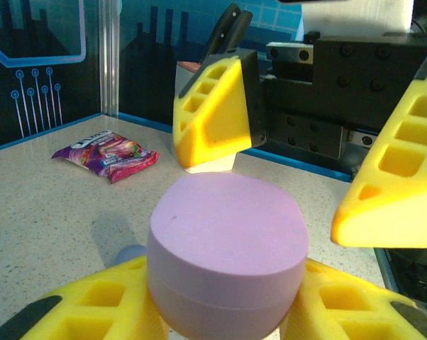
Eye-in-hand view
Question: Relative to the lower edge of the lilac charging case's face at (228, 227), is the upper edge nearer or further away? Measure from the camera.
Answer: Further away

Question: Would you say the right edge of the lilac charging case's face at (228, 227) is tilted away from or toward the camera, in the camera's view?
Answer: Away

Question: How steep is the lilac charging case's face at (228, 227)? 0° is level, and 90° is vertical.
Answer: 4 degrees

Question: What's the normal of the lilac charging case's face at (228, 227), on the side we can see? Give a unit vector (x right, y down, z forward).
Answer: (0.10, -0.87, -0.48)

